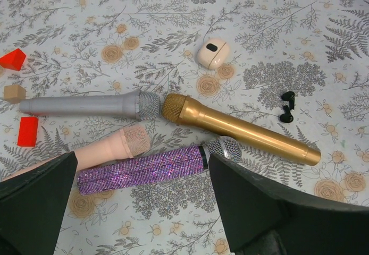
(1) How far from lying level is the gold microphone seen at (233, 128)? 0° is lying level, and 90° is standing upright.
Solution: 6°
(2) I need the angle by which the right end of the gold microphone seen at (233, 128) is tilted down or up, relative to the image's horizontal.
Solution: 21° down
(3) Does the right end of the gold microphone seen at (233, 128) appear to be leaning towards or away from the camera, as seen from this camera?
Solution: away
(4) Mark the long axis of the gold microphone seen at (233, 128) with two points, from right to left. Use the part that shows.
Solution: (319, 161) and (164, 101)
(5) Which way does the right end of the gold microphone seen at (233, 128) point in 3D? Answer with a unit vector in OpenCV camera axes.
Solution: [0.93, 0.37, 0.08]
